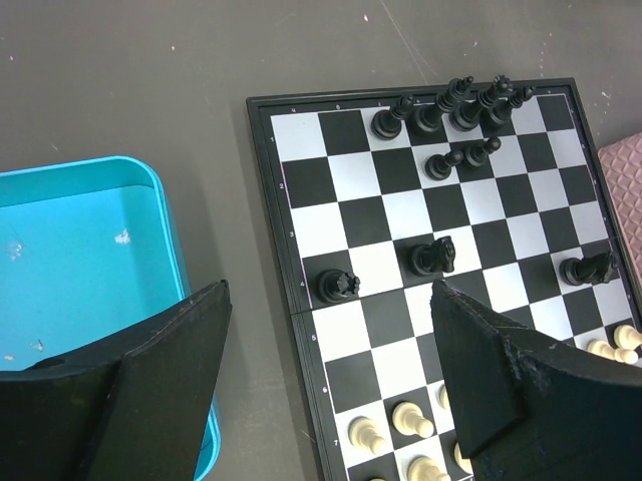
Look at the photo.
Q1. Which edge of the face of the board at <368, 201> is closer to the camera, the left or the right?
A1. Left.

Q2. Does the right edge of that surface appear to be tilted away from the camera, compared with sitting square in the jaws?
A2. Yes.

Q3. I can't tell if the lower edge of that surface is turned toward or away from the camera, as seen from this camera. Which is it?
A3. Toward.

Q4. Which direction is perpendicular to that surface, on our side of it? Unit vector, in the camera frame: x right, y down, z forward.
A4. x=0.25, y=-0.17, z=-0.95

